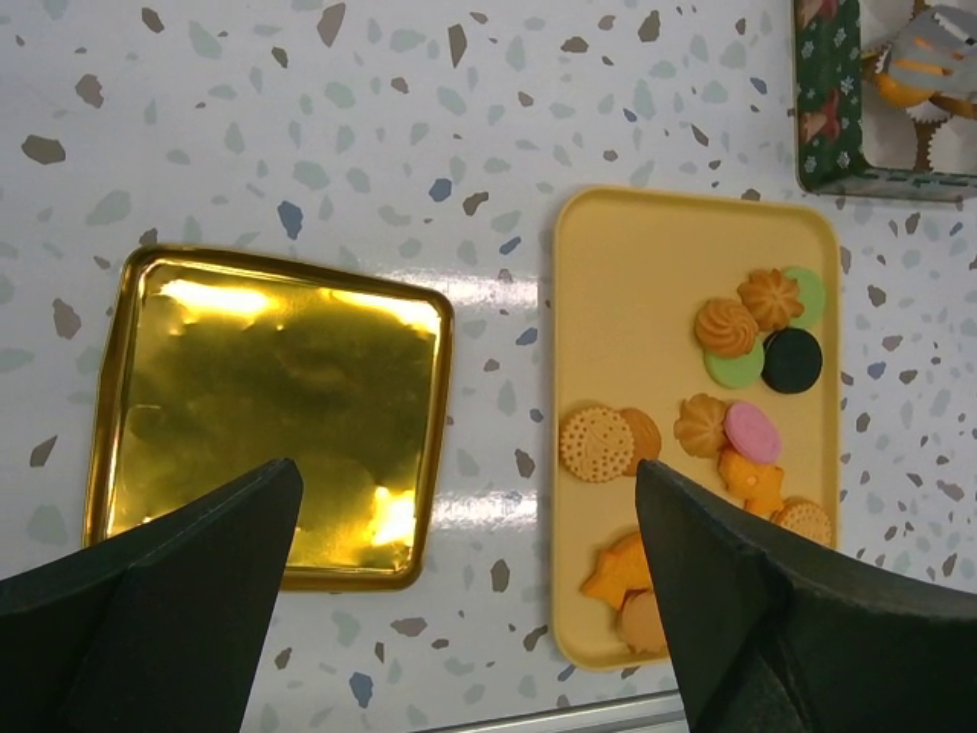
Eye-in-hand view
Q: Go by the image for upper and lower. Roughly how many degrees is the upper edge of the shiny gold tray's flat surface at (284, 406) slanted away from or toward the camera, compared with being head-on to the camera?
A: Toward by 4 degrees.
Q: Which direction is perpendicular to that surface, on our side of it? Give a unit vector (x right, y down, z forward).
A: [0.25, 0.00, -0.97]
